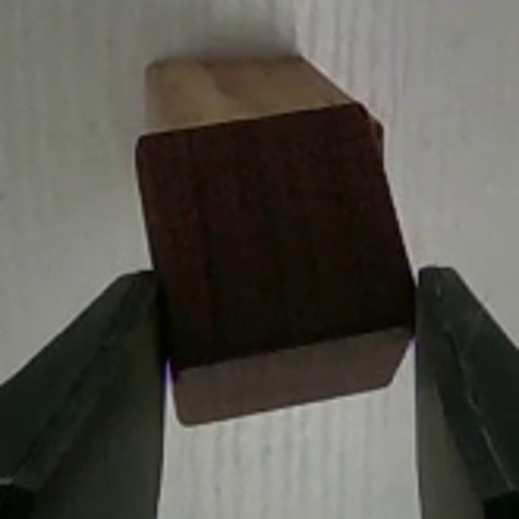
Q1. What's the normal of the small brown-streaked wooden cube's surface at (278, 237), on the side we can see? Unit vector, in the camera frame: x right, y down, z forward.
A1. (0.03, -0.33, -0.94)

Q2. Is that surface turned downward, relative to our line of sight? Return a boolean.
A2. false

